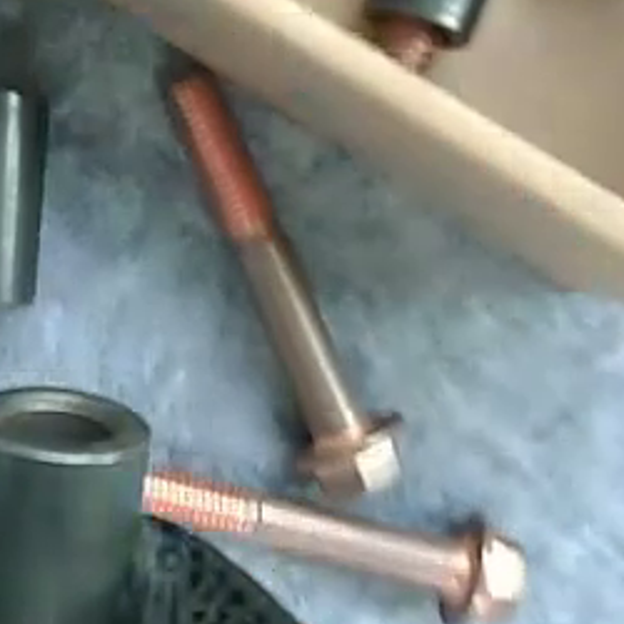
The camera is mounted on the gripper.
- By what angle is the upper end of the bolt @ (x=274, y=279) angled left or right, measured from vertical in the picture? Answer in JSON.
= {"direction": "left", "degrees": 24}
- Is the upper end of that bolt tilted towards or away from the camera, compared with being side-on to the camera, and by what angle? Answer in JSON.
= {"direction": "towards", "degrees": 2}
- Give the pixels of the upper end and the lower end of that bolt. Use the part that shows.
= (x=181, y=67) and (x=369, y=493)
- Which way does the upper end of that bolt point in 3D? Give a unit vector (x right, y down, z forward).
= x=-0.40, y=-0.91, z=-0.08
